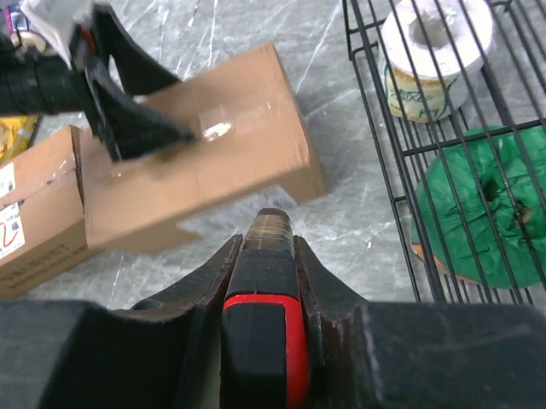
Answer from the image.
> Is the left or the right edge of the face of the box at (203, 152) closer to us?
Right.
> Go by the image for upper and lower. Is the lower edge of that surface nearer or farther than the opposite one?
Nearer.
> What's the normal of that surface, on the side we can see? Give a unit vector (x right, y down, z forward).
x=-0.31, y=-0.26, z=-0.91
